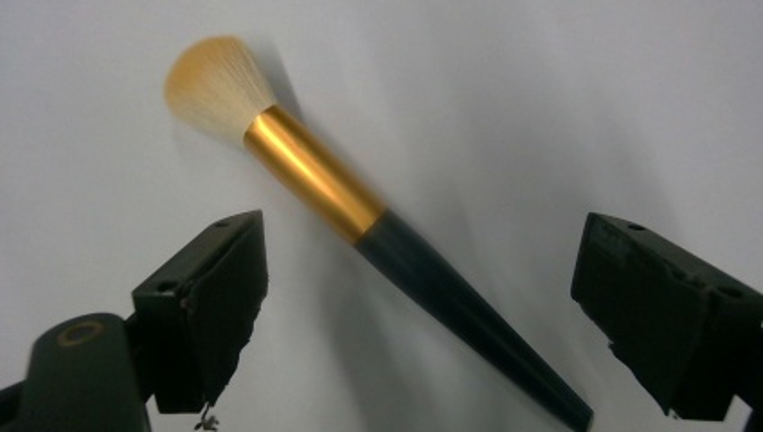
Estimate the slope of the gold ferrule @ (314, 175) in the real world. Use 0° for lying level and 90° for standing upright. 5 deg.
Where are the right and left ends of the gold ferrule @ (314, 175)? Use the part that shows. (370, 226) and (254, 119)
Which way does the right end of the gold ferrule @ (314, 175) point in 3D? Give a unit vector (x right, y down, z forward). [0.73, 0.68, 0.07]
